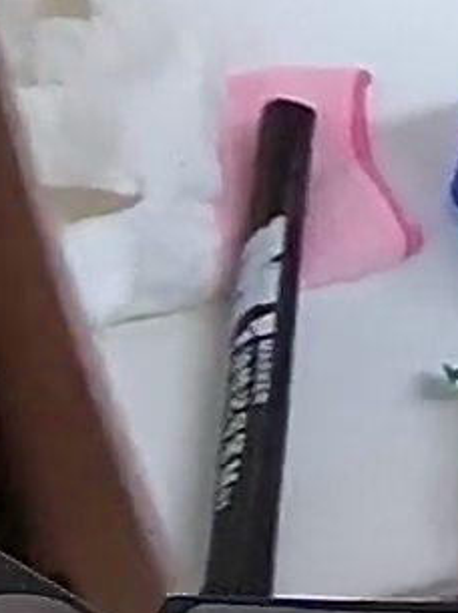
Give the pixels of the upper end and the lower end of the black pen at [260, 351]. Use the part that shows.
[287, 100] and [237, 601]
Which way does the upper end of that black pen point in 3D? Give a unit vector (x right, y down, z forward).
[0.10, -0.80, 0.59]
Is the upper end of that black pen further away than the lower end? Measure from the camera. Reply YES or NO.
YES
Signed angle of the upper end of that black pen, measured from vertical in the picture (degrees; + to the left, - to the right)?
-6
